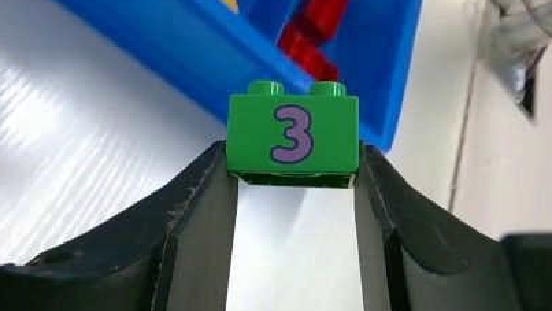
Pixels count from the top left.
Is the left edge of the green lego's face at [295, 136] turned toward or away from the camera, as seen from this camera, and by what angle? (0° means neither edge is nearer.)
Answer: 4 degrees away
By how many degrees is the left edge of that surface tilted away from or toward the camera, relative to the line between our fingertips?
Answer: 2 degrees away
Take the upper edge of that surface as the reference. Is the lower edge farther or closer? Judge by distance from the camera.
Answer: closer
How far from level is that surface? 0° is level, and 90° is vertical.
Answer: 45 degrees
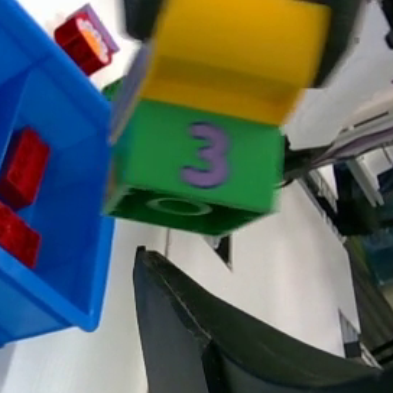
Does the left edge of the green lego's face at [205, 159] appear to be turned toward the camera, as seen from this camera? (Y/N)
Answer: Y
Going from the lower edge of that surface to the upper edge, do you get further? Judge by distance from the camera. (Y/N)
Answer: Y
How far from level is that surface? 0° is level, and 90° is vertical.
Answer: 46 degrees
